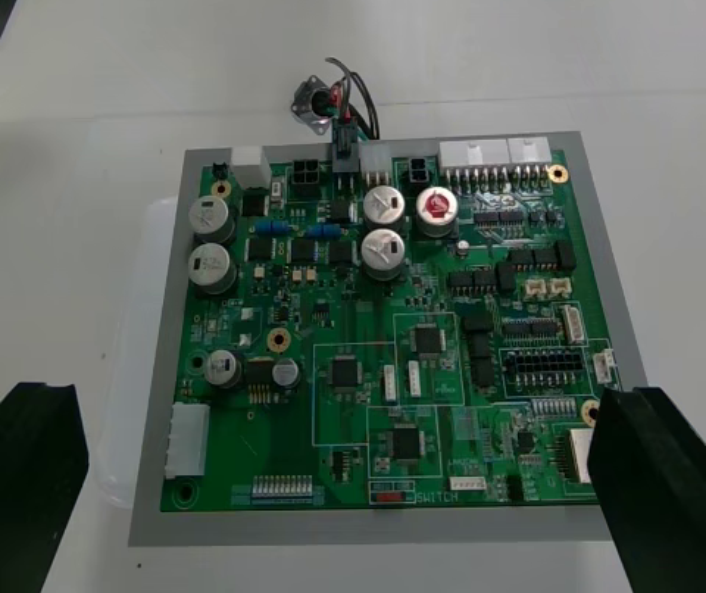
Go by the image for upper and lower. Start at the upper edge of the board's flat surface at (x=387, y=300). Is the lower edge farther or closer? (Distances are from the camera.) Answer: Closer
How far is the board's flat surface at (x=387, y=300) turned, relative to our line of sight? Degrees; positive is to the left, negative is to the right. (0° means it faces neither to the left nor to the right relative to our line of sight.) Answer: 1
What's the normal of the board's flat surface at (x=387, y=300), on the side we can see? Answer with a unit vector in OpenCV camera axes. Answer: x=-0.07, y=-0.26, z=-0.96
